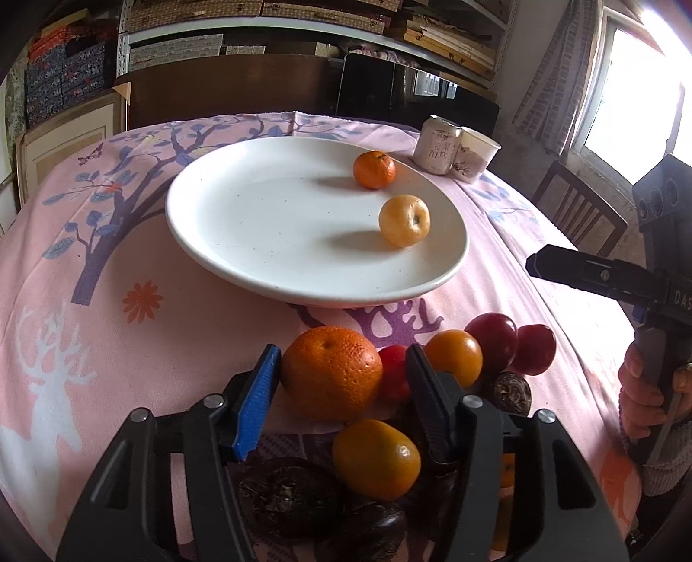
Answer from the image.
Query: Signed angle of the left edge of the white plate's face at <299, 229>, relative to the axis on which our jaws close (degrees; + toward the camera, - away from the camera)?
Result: 12
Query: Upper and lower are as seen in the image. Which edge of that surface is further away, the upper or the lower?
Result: Upper
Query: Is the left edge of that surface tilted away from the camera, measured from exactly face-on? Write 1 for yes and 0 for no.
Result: 0
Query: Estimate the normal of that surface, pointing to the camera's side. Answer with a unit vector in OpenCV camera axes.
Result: (0.23, -0.67, -0.71)
